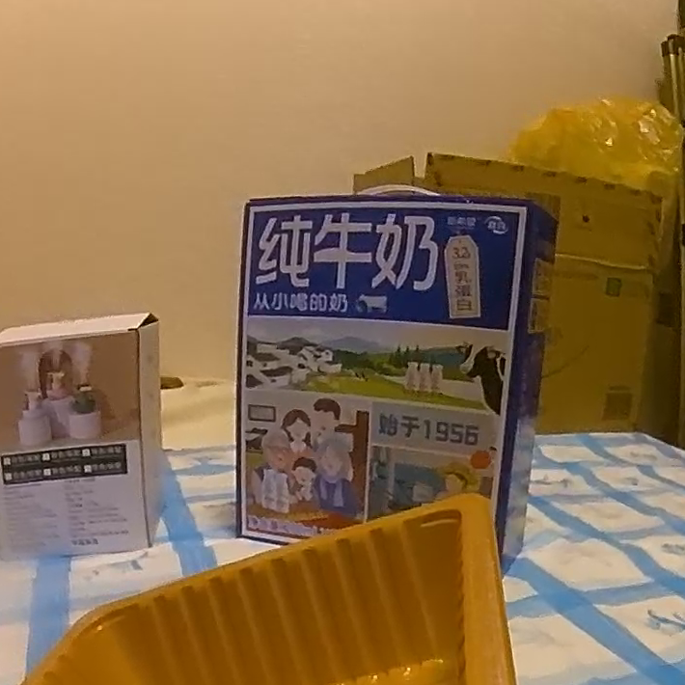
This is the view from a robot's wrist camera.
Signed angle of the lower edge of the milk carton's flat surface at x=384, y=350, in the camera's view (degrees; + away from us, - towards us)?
3

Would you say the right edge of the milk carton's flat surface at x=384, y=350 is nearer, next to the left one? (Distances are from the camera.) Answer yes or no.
Yes.

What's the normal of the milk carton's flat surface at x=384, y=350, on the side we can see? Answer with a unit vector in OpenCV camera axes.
[-0.43, 0.04, -0.90]

